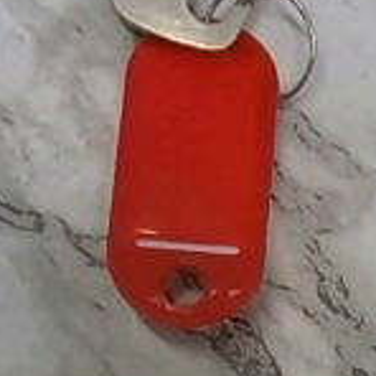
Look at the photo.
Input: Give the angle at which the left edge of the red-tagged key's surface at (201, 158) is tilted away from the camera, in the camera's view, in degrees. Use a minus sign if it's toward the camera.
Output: 6
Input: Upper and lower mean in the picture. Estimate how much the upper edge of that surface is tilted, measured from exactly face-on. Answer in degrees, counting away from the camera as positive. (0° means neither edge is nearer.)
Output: 28
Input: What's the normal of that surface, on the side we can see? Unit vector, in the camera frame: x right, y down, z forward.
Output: x=-0.11, y=-0.44, z=-0.89
